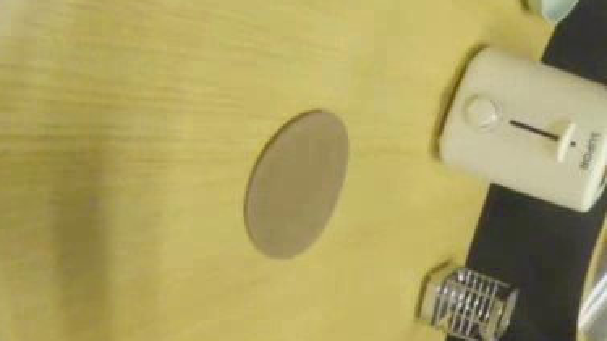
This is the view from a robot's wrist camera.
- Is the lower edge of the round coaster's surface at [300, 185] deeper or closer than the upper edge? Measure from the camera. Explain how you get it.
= Normal (right, down, forward): x=0.75, y=0.30, z=-0.59
Result: Deeper.
